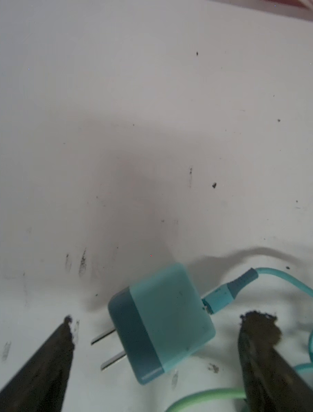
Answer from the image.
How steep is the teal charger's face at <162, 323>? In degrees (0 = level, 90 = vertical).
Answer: 3°
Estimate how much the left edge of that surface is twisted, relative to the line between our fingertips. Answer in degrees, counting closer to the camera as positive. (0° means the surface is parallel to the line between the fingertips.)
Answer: 6
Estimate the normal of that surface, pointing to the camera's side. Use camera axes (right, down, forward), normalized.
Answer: [0.12, -0.22, -0.97]
